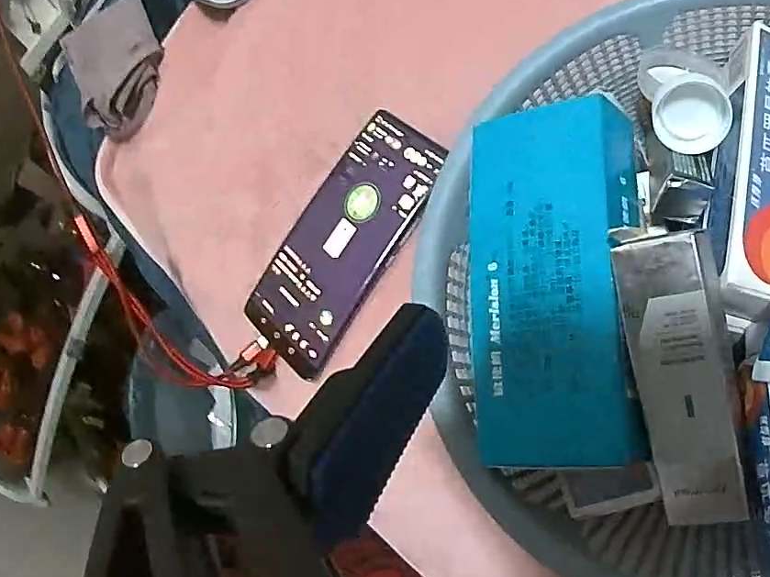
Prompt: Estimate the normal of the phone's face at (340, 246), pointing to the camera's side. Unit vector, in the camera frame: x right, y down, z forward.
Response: [-0.46, -0.23, -0.86]

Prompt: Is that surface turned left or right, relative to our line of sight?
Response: left

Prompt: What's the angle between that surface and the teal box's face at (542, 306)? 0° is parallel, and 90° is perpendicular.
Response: 15 deg

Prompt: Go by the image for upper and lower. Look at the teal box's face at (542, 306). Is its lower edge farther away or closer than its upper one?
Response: closer

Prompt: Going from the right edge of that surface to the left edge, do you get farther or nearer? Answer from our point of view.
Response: farther

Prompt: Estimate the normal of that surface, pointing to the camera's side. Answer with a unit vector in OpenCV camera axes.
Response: [-0.68, -0.22, -0.70]

